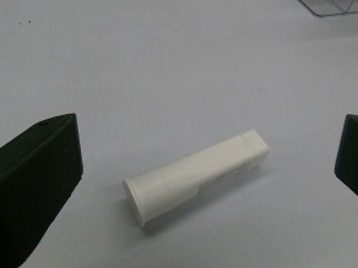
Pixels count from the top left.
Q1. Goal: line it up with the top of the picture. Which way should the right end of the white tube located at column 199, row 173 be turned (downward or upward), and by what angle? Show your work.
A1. Ends: right column 265, row 142; left column 130, row 204
Result: Turn it down by 25 degrees

